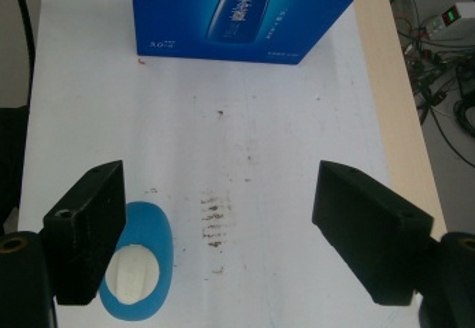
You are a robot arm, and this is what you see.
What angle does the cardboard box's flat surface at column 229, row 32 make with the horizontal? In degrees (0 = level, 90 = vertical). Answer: 89 degrees
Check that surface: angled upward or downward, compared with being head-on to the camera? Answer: down
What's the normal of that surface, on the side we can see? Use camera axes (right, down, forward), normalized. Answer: x=0.04, y=0.97, z=-0.22
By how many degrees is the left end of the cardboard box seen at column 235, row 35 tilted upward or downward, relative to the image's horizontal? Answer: up by 1 degree
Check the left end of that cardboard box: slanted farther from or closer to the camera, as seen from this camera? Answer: closer
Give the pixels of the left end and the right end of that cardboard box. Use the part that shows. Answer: column 135, row 34 and column 344, row 37
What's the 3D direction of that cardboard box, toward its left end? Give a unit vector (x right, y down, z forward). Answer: x=-0.98, y=0.00, z=-0.18
